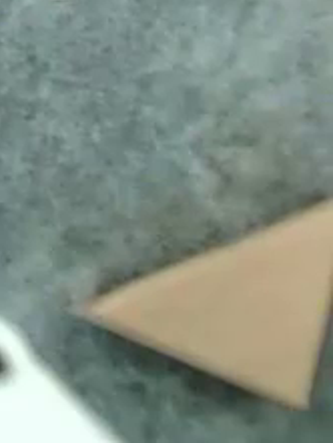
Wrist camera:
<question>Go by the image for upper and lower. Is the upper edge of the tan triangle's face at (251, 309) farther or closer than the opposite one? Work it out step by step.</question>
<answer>Normal (right, down, forward): [0.39, 0.07, -0.92]
Result: closer</answer>
